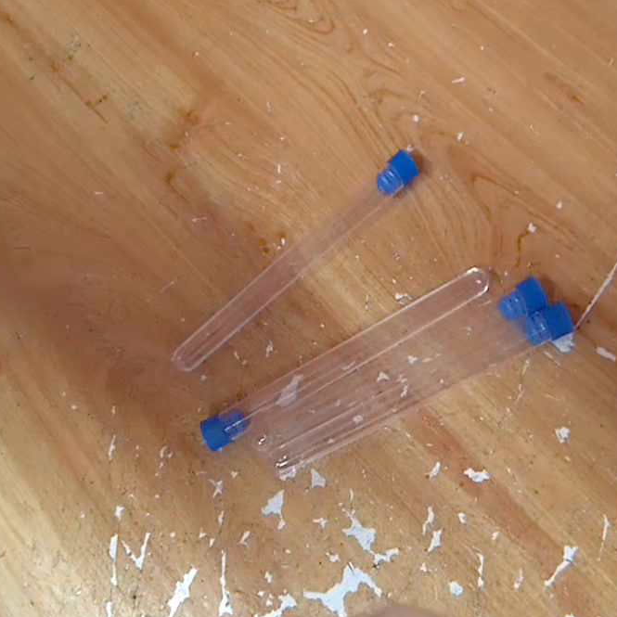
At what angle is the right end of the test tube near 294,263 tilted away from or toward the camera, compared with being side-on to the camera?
8° away from the camera
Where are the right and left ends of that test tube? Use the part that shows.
415,161 and 174,365
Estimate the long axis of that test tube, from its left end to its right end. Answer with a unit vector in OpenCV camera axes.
[0.78, -0.62, 0.10]
